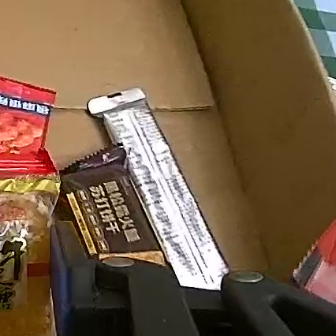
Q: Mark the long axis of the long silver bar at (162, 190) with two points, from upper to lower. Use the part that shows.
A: (114, 87) and (208, 293)
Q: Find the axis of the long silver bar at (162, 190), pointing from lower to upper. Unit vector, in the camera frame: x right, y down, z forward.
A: (-0.41, -0.86, 0.31)
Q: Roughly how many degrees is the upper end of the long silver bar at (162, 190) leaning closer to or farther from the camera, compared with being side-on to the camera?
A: Farther by 17°.
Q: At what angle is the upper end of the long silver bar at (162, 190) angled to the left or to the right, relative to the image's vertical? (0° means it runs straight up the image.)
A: Left by 25°.
